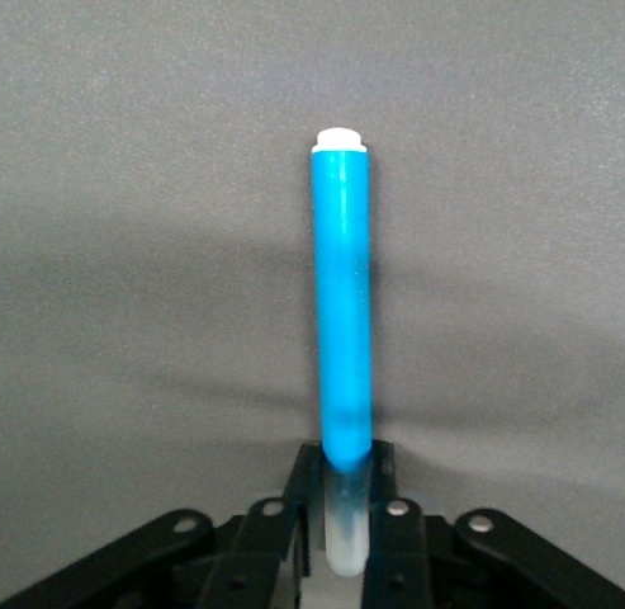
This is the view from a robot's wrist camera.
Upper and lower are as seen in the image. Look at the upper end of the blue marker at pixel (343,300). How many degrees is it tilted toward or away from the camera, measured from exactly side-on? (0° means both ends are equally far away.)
13 deg toward the camera

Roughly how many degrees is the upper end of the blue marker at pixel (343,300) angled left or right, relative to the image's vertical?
2 deg left

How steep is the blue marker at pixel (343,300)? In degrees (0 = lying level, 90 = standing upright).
2 deg

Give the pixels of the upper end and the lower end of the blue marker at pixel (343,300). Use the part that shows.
(338,128) and (348,471)

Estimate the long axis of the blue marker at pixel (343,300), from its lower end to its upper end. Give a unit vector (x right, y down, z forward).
[-0.04, -0.98, -0.20]

